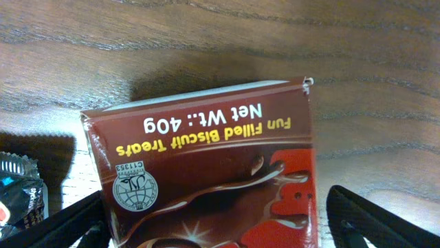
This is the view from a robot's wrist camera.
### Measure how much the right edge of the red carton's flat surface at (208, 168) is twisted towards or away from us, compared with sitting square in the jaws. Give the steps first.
Normal (right, down, forward): [0.08, 0.18, -0.98]
Line between the fingertips: [1.00, 0.01, 0.00]
Result: 4 degrees away

